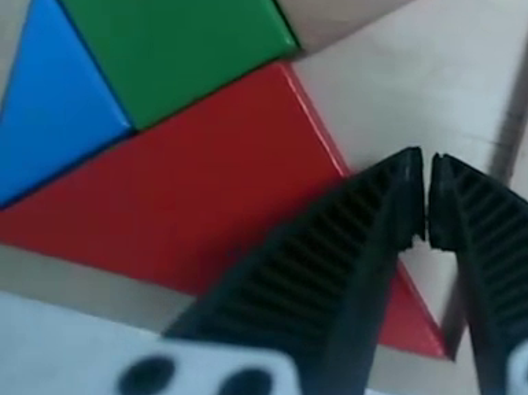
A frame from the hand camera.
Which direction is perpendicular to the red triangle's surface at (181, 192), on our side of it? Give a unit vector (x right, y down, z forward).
x=-0.22, y=0.21, z=-0.95
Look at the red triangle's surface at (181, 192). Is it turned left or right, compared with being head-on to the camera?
left
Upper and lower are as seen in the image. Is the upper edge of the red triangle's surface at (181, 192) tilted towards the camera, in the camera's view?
yes
